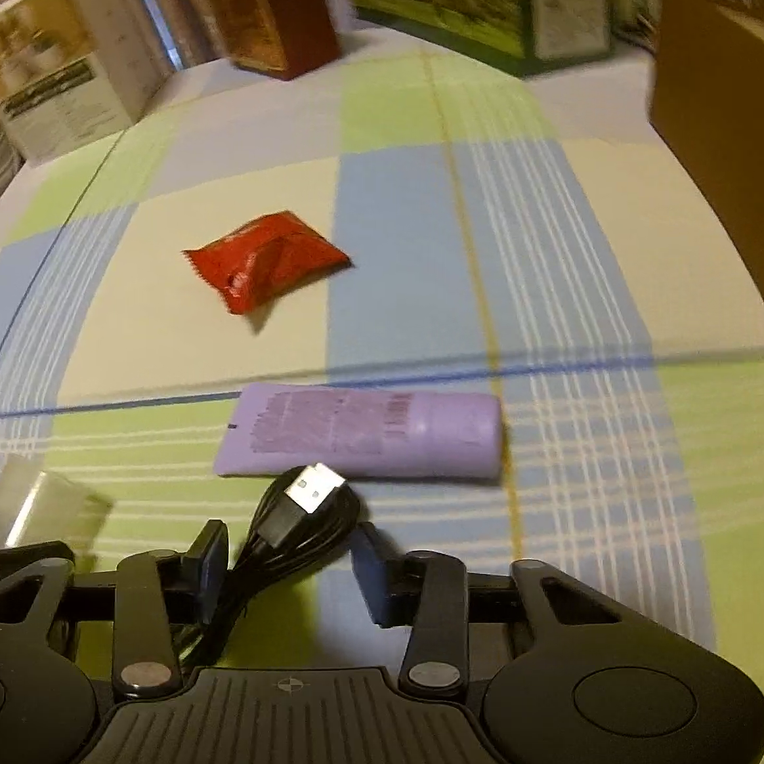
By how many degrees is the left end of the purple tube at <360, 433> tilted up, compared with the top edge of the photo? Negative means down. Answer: 3
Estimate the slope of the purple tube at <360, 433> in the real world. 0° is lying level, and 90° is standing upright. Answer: 13°
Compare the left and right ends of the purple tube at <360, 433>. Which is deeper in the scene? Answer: the left end
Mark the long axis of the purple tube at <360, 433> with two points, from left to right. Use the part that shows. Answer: <215, 424> and <504, 441>
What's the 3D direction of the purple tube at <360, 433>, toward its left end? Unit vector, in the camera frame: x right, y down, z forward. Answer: [-0.92, -0.01, 0.38]
